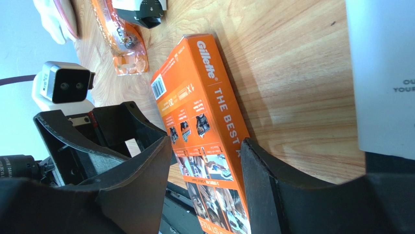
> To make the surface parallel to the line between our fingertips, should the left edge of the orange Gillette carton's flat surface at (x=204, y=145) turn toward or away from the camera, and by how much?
turn it 52° toward the camera
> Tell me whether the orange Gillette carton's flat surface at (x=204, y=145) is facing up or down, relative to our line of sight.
down
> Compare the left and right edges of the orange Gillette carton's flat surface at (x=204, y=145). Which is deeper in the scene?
the left edge
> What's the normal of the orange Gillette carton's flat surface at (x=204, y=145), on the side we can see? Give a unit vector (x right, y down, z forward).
[-0.78, 0.28, -0.56]
